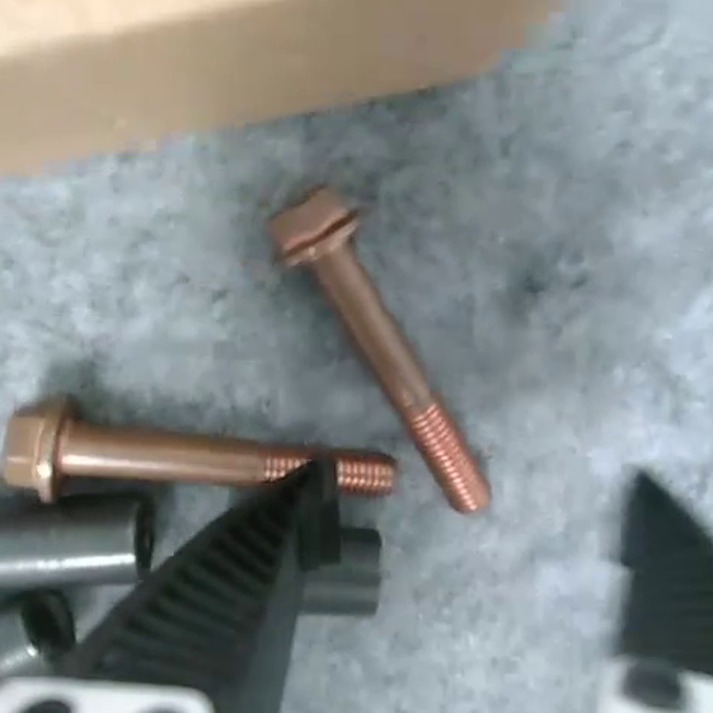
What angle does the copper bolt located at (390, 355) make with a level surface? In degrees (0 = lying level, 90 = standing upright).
0 degrees
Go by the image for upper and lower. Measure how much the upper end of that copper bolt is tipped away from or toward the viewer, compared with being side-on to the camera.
toward by 12 degrees
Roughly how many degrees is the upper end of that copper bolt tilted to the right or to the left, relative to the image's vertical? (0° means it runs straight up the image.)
left by 30 degrees
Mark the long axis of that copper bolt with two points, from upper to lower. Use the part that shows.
(300, 200) and (479, 509)
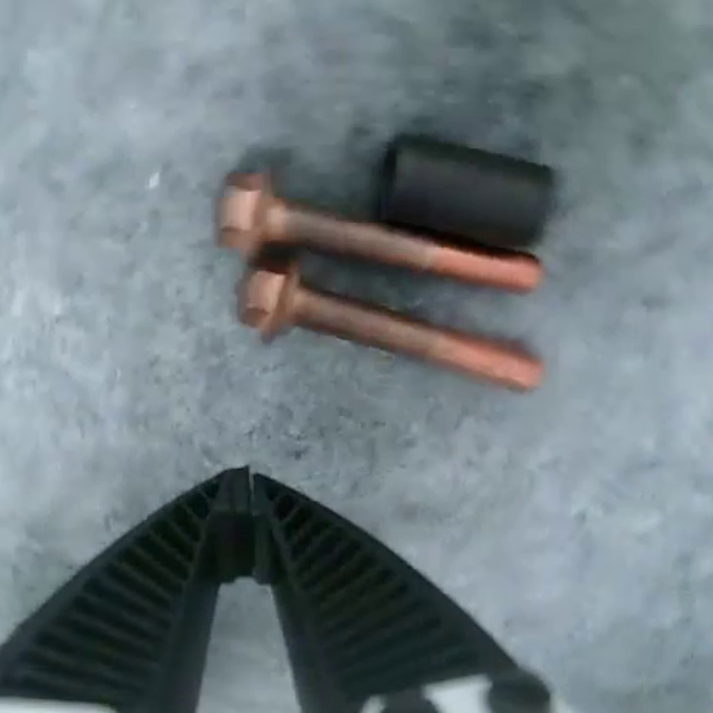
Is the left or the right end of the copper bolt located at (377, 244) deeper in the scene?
right
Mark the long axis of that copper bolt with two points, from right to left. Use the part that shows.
(540, 281) and (219, 208)
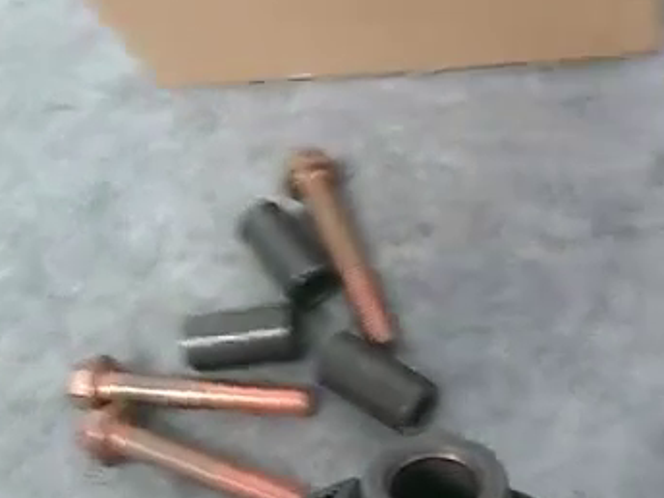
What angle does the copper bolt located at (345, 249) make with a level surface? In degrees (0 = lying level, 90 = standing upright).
4 degrees
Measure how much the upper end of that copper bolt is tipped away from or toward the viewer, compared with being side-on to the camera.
away by 32 degrees
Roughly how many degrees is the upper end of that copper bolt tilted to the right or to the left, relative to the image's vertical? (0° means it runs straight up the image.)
left by 24 degrees
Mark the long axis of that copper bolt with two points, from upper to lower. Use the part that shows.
(301, 150) and (386, 343)
